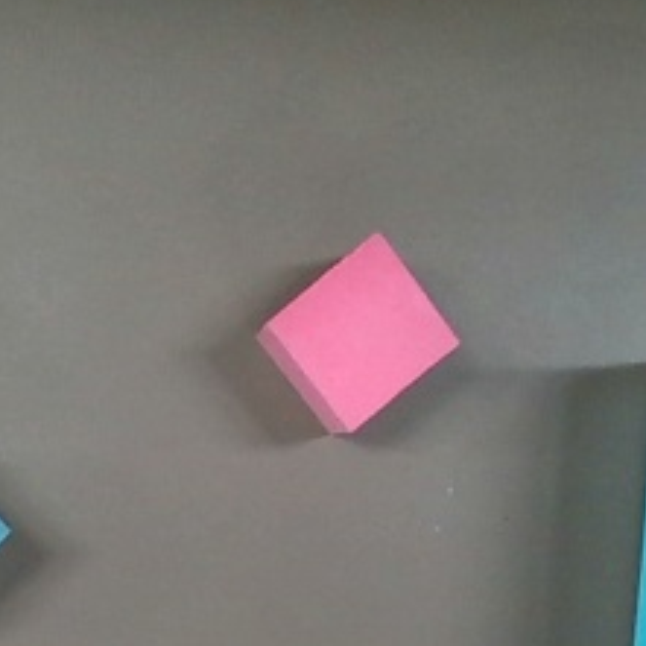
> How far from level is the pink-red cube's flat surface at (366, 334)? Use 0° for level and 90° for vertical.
3°.
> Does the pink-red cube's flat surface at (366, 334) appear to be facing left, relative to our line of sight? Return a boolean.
False
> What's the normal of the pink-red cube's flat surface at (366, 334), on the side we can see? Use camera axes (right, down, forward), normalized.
[0.18, -0.11, -0.98]
